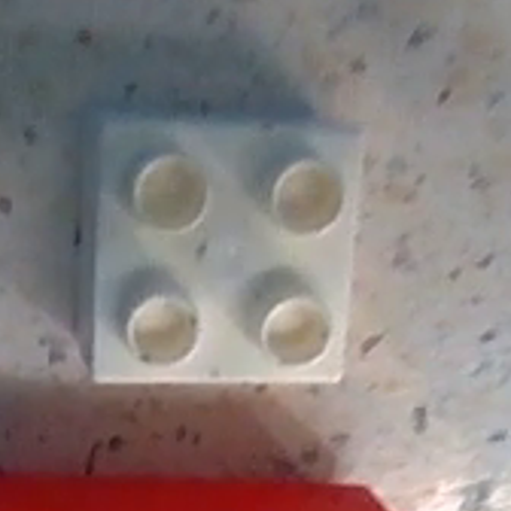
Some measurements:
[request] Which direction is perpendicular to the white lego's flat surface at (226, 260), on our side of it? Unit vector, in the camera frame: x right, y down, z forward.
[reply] (0.20, 0.17, -0.97)
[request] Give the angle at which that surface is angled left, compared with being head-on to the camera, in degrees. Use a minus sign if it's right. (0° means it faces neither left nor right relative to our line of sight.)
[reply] -10
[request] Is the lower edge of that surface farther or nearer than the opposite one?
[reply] Farther.
